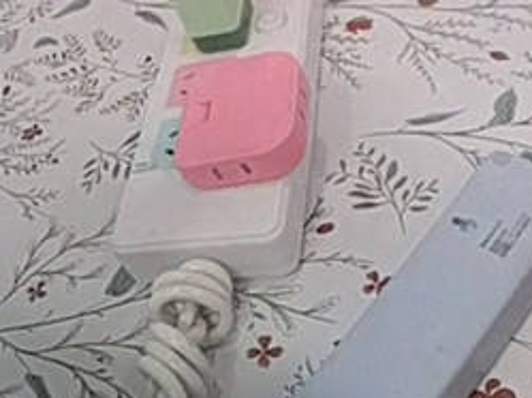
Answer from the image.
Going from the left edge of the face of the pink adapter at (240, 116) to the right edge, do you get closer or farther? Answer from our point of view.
Closer
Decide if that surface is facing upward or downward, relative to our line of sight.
Upward
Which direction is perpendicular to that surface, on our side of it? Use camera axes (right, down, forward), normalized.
(-0.39, -0.59, -0.71)
